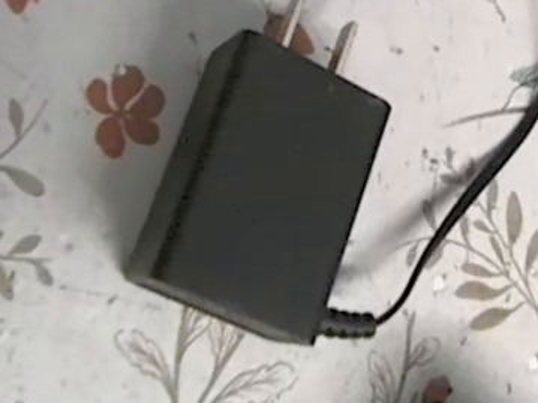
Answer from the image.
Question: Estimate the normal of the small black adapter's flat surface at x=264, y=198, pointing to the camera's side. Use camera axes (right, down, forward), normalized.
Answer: [0.35, -0.07, -0.93]

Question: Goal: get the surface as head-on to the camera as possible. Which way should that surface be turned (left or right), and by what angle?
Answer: Turn it 20 degrees left.

